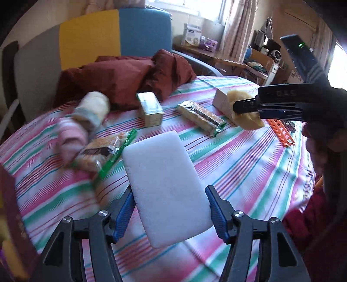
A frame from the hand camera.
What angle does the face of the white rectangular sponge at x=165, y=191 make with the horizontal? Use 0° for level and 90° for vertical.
17°
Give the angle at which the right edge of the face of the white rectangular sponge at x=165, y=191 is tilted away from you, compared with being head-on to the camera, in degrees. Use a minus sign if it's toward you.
1
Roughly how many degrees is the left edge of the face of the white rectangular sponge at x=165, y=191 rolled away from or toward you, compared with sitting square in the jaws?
2° toward
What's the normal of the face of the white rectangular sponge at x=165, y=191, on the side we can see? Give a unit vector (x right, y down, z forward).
x=0.07, y=-0.44, z=-0.89
